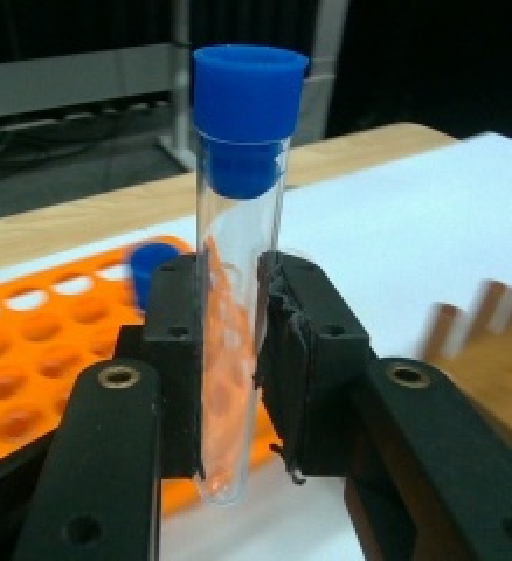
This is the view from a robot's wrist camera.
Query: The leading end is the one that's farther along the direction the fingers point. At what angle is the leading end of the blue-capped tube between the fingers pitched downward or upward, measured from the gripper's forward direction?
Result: Down by 73 deg.
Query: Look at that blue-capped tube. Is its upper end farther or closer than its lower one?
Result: Closer.
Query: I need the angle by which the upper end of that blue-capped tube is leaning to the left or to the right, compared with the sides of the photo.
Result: Right by 3 deg.
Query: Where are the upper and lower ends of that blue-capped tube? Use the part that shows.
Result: column 246, row 45 and column 222, row 504
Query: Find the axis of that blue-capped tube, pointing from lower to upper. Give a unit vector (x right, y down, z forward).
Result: x=0.07, y=-0.83, z=-0.56
